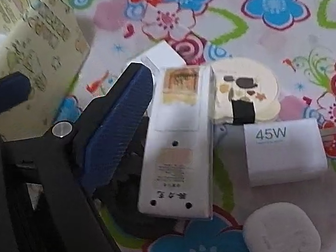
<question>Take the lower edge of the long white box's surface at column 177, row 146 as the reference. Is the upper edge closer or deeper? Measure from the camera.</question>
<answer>deeper</answer>
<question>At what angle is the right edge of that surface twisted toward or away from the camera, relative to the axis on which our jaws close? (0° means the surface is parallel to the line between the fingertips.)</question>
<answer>3° toward</answer>
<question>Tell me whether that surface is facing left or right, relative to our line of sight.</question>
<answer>left</answer>
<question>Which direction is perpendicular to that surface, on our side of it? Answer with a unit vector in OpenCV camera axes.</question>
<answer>x=-0.29, y=-0.45, z=-0.84</answer>
